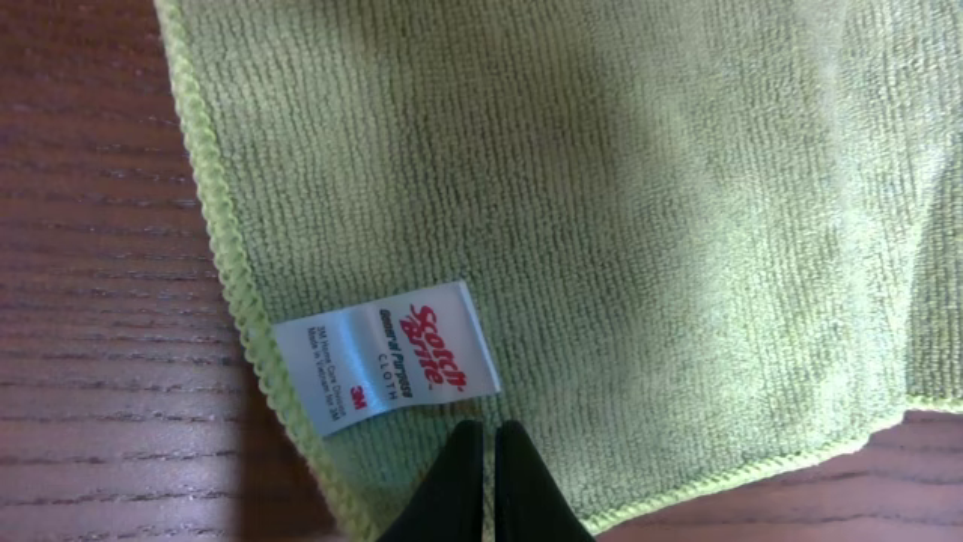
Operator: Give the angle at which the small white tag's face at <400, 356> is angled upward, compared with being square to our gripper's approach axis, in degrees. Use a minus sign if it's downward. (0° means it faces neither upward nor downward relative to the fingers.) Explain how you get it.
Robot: Normal (right, down, forward): [0.23, 0.01, -0.97]
Fingers: [0.01, -0.44, 0.90]
Result: 26
